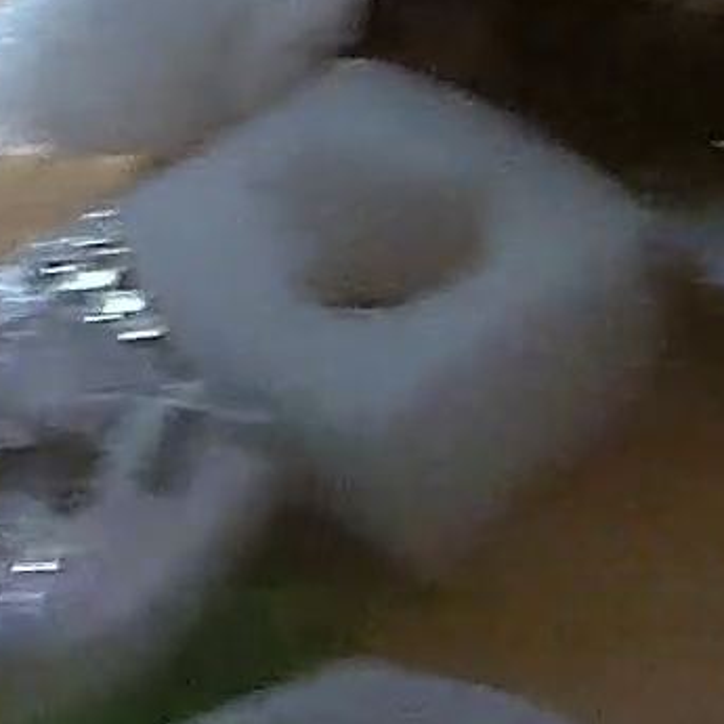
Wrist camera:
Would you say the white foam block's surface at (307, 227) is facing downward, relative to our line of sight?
no

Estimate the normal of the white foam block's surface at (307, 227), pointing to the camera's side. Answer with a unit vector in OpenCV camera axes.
[-0.26, -0.63, -0.73]

